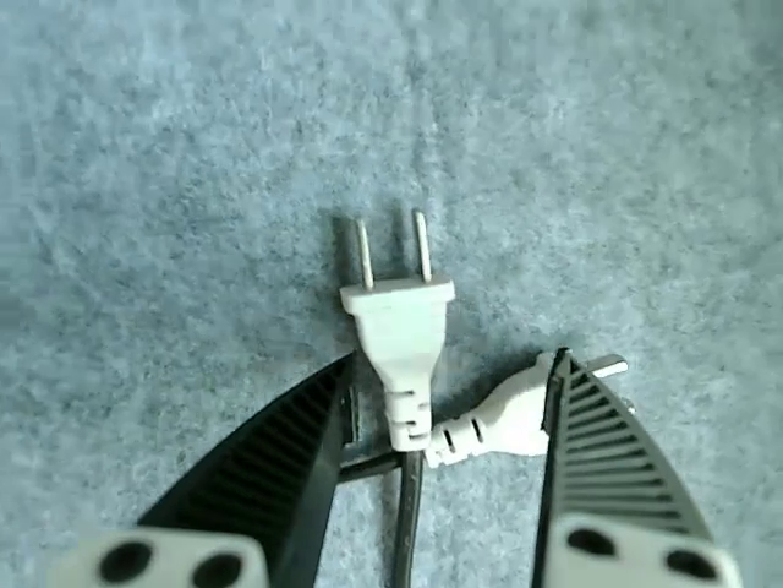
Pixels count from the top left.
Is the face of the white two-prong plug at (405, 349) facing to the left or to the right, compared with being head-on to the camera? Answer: Right.
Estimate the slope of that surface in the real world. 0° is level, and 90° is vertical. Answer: 3°.
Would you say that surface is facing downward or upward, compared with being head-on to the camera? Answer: Down.
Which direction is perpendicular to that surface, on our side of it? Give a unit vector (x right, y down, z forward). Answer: [0.15, 0.31, -0.94]
